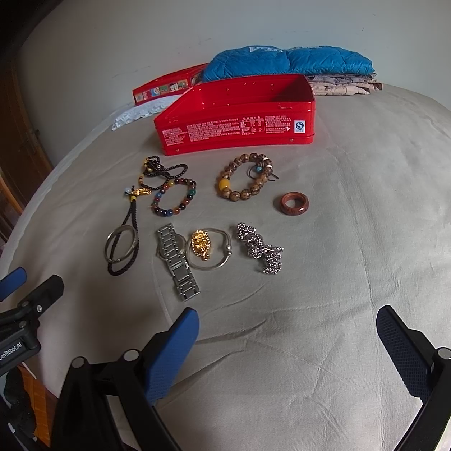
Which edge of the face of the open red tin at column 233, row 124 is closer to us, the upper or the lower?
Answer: the upper edge
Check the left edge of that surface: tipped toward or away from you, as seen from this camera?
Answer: away from me
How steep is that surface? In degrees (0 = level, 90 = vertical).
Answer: 89°
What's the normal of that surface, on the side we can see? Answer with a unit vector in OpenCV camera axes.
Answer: x=-0.16, y=0.75, z=-0.64
